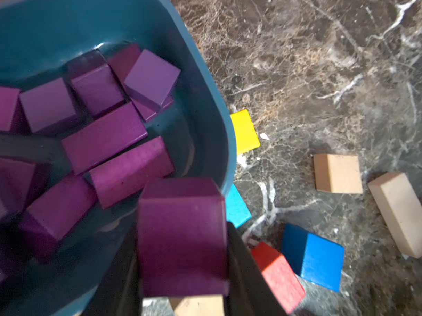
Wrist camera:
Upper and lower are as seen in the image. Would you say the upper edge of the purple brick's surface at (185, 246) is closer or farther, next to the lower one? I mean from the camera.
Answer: Closer.
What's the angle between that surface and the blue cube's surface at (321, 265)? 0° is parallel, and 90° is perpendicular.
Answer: 14°.
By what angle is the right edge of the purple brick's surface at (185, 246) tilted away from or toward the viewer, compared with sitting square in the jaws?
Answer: 1° away from the viewer.
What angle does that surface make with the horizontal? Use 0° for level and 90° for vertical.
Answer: 14°.
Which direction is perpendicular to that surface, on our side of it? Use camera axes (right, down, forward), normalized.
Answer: [0.14, 0.19, -0.97]
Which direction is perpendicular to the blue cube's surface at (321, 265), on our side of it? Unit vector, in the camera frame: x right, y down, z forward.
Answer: [0.26, -0.02, -0.97]
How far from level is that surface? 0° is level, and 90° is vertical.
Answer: 1°.
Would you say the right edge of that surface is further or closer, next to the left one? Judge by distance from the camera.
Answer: Further.
